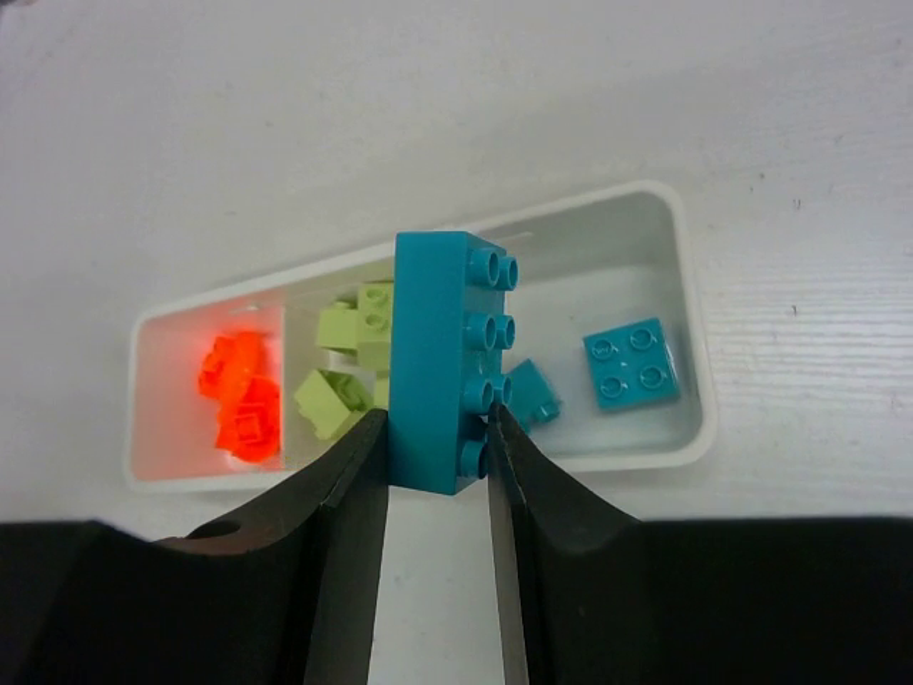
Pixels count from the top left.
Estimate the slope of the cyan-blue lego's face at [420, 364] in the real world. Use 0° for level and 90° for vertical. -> 11 deg.
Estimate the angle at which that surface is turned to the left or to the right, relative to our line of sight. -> 23 deg left.
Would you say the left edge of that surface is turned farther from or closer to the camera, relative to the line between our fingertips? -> Farther.
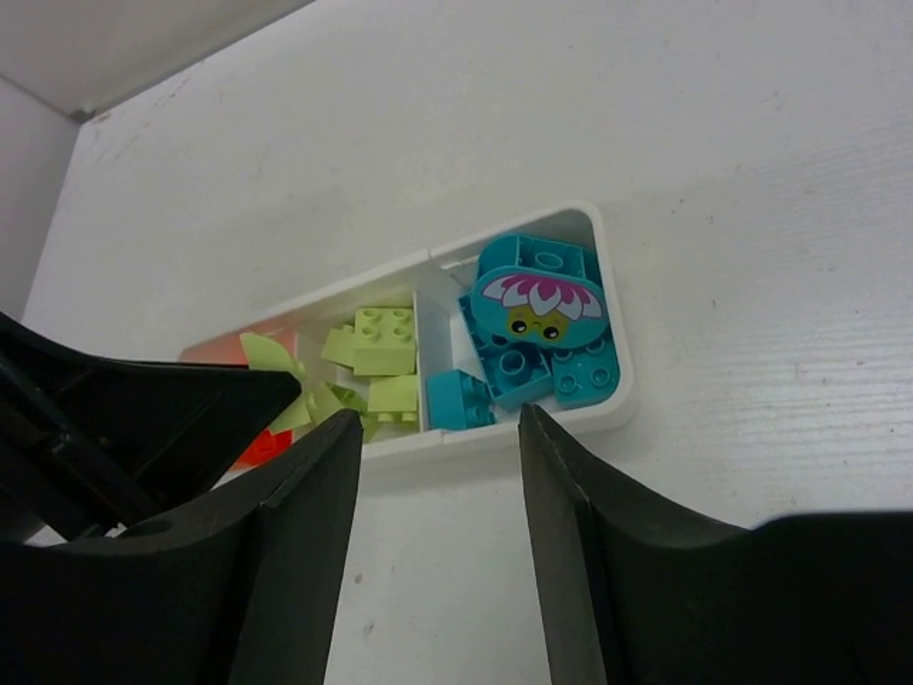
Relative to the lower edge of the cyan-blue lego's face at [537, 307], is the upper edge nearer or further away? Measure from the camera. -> Nearer.
